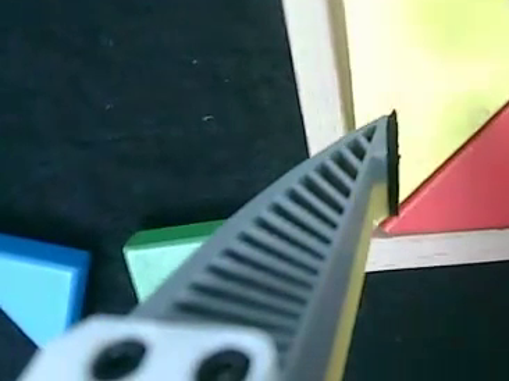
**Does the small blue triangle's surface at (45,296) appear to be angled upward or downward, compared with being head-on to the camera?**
down

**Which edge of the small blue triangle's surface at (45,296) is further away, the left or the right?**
left

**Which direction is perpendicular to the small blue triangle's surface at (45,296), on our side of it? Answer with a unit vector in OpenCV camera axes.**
[-0.23, 0.54, -0.81]

